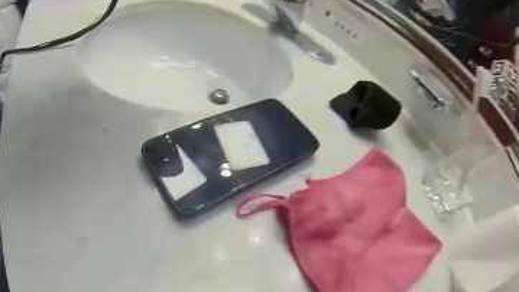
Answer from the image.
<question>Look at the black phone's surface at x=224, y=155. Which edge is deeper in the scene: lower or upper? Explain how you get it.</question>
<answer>Normal (right, down, forward): x=0.30, y=-0.63, z=-0.72
Result: upper</answer>
